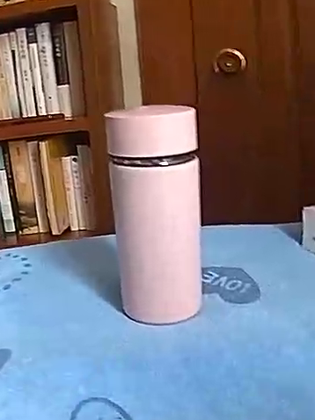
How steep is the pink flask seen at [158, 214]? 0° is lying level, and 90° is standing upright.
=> 87 deg
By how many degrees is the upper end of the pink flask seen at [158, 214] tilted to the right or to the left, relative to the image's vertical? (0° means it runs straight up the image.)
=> 1 deg to the left
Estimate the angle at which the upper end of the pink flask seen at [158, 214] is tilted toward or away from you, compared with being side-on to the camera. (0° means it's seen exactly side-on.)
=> 18 deg toward me
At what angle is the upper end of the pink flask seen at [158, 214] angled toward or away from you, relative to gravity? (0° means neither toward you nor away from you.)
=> 2 deg toward me
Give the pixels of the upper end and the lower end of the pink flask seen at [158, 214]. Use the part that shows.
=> [156, 105] and [160, 323]
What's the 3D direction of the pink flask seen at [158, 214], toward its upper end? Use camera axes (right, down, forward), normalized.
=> [-0.01, -0.96, -0.28]
